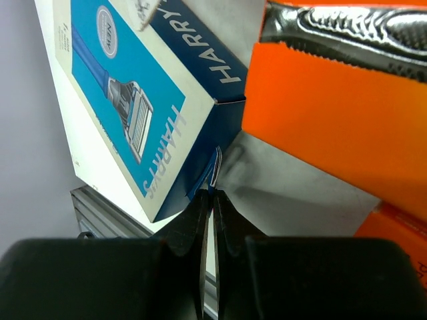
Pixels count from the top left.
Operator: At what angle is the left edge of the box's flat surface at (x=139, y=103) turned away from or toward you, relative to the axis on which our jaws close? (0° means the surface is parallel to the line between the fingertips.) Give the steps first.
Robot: Normal (right, down, forward): [-0.71, 0.27, -0.65]
Line between the fingertips: [1.00, 0.00, 0.01]
Result: 46 deg away from me
